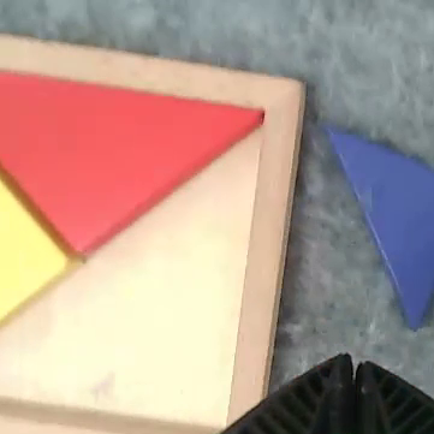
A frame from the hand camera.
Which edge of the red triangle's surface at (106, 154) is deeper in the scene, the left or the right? Left
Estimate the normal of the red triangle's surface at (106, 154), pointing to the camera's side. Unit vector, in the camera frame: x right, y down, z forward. (-0.31, -0.02, -0.95)
